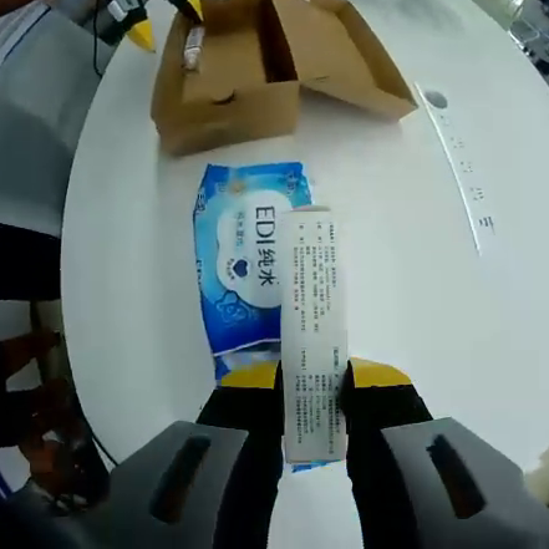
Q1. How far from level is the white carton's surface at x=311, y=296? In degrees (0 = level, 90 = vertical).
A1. 10 degrees

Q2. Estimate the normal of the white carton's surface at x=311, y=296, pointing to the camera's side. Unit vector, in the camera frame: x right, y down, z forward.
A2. x=-0.20, y=-0.19, z=-0.96

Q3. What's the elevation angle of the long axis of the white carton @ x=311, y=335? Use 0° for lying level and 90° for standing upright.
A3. 7 degrees

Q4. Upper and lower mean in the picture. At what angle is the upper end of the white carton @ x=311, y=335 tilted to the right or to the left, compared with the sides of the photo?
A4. left by 2 degrees

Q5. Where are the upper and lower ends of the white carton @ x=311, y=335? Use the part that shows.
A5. x=307, y=207 and x=316, y=462

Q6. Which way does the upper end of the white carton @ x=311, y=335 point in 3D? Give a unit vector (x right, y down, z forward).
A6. x=0.01, y=-0.97, z=0.22

